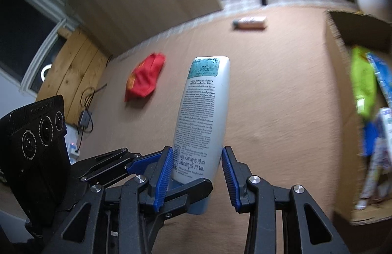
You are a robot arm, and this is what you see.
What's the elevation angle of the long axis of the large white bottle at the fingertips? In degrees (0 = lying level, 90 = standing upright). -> 10°.
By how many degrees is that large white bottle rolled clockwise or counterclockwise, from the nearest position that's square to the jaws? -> 11° clockwise.
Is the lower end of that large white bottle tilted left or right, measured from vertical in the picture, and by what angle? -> 10° left.
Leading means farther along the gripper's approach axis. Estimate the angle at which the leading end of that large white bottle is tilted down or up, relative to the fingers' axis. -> 68° up.
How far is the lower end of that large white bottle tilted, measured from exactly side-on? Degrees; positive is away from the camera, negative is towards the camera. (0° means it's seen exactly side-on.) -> -4
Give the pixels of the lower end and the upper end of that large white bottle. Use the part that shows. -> (x=189, y=191) and (x=213, y=54)
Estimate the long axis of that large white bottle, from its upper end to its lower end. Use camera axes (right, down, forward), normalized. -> [-0.18, 0.98, -0.02]
